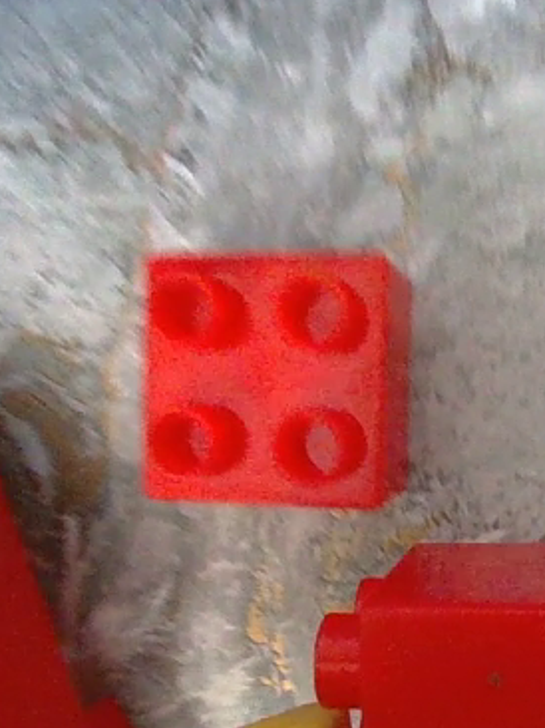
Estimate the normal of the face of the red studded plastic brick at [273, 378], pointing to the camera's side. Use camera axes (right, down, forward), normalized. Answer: [-0.27, -0.04, -0.96]
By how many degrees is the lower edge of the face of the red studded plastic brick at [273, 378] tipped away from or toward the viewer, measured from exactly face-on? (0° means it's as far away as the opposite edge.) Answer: 1° toward the viewer.
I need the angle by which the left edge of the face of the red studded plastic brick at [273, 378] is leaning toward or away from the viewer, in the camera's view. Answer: 16° away from the viewer.
